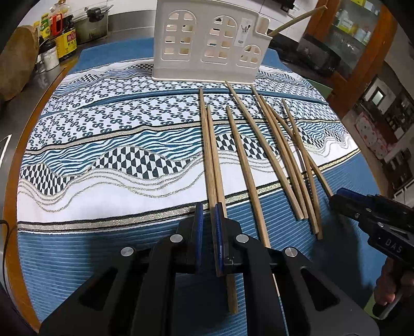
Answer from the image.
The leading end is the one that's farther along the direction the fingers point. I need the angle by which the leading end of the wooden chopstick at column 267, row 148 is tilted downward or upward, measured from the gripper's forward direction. 48° up
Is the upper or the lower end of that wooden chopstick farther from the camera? upper
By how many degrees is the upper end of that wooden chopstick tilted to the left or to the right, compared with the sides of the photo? 28° left
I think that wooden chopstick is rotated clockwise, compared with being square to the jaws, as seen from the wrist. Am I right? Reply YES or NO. NO
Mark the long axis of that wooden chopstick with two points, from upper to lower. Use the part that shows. column 225, row 81 and column 300, row 220
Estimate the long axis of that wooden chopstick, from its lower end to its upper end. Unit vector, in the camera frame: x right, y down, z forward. (-0.29, -0.86, 0.42)
